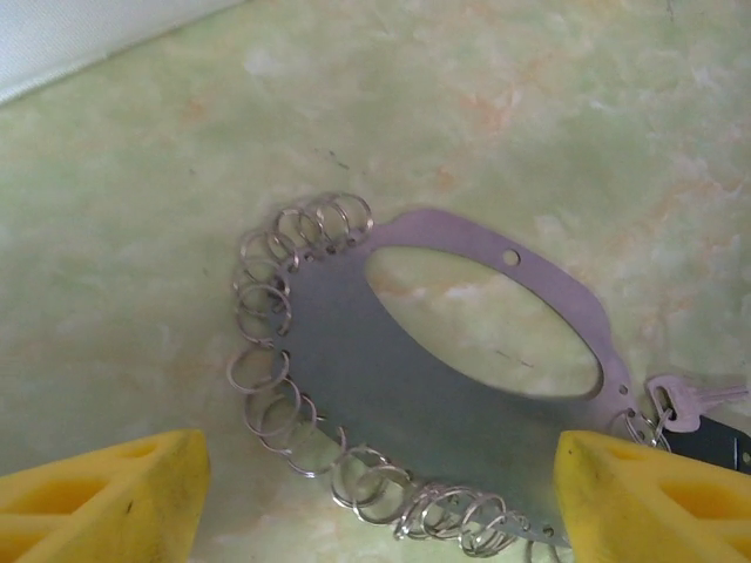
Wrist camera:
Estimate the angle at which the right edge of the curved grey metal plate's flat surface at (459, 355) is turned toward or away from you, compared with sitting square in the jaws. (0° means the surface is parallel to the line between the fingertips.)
10° away
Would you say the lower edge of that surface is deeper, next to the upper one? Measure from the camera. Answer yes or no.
No
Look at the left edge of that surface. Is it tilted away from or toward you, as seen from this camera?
Toward
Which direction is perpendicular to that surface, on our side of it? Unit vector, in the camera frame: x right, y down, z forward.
[0.16, -0.32, -0.93]
